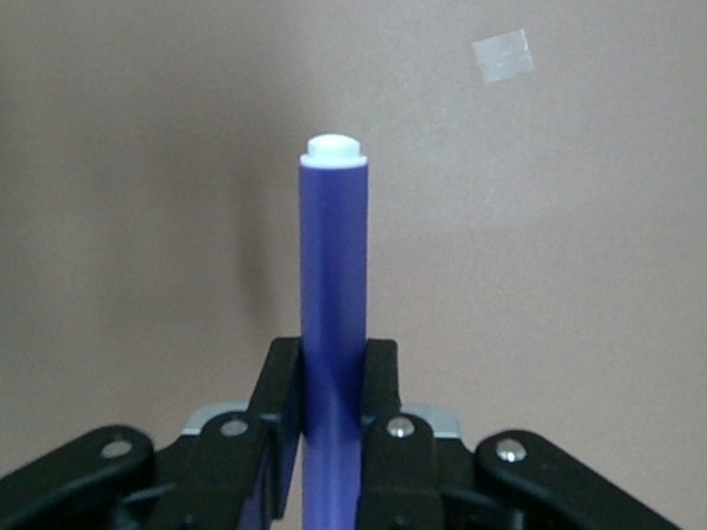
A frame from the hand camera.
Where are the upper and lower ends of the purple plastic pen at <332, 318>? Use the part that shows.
<330, 135> and <334, 529>
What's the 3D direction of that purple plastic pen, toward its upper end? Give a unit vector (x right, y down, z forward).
[-0.01, -0.98, -0.20]
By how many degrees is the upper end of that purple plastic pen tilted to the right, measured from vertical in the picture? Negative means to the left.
-1
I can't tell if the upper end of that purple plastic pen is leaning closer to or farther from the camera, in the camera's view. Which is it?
closer
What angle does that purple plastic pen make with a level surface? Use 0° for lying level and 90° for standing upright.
3°
